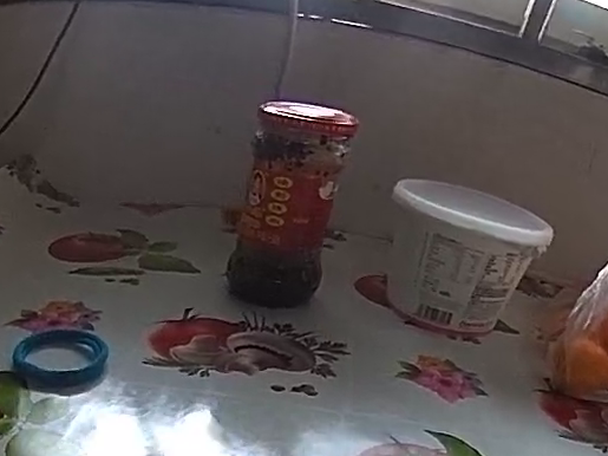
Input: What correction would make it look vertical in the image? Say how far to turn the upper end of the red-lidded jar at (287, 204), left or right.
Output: turn it left by 12°
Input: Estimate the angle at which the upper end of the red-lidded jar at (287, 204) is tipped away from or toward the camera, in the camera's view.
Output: toward by 17°
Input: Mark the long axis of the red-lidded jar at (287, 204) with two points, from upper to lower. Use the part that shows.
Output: (310, 103) and (268, 307)
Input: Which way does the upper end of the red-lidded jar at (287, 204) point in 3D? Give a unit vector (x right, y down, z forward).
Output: [0.17, -0.93, -0.31]
